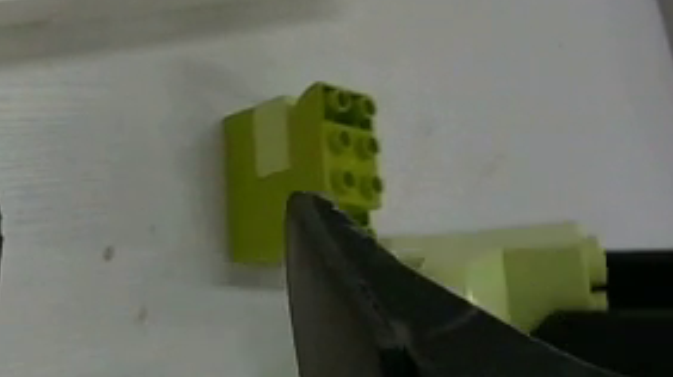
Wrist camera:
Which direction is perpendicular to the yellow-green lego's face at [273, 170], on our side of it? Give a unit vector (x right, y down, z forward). (-0.68, -0.11, -0.73)
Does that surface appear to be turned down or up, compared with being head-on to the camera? up
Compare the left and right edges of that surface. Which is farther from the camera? left
